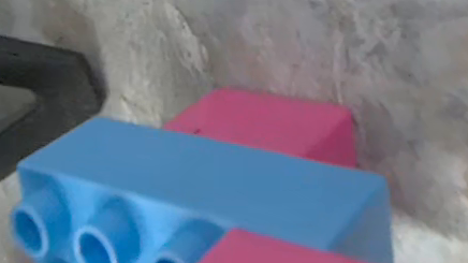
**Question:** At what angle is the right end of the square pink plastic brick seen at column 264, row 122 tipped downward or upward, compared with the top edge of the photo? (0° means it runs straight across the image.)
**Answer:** Down by 9 degrees.

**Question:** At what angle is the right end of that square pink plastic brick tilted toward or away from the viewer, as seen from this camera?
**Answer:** Toward by 29 degrees.

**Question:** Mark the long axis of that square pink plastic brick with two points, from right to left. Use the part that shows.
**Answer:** column 360, row 137 and column 168, row 107

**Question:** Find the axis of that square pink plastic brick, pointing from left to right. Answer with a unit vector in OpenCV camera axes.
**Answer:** (0.85, 0.14, -0.51)

